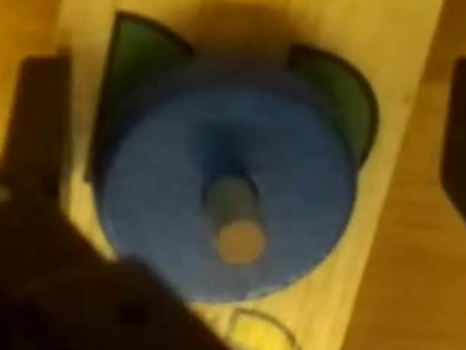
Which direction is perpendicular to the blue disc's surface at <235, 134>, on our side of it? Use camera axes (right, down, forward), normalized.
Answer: [0.15, 0.42, -0.89]
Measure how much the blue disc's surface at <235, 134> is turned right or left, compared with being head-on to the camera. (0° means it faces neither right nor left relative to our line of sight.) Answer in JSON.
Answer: {"direction": "right", "degrees": 9}
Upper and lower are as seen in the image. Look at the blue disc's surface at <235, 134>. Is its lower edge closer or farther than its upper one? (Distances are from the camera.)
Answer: farther
